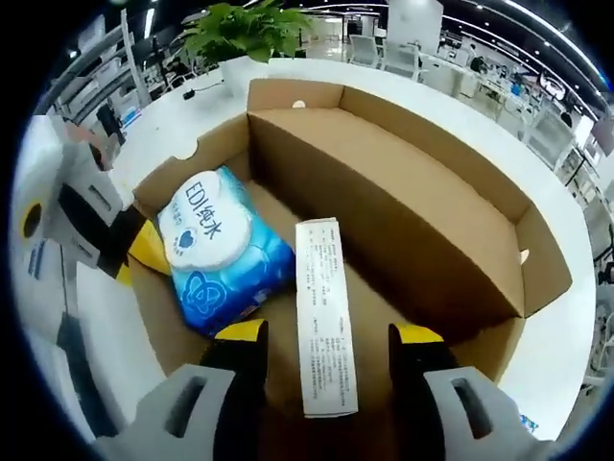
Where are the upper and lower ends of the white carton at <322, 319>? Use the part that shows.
<314, 218> and <331, 417>

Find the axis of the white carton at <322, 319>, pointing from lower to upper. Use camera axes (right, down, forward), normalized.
[-0.04, -0.84, 0.54]

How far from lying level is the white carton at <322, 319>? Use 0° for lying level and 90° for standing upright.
0 degrees

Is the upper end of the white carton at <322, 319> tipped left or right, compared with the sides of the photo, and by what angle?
left by 5 degrees

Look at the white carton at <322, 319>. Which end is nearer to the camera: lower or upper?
lower

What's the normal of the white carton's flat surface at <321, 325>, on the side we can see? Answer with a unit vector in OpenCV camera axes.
[-0.11, -0.54, -0.84]

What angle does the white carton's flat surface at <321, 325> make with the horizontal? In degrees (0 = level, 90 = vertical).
2 degrees

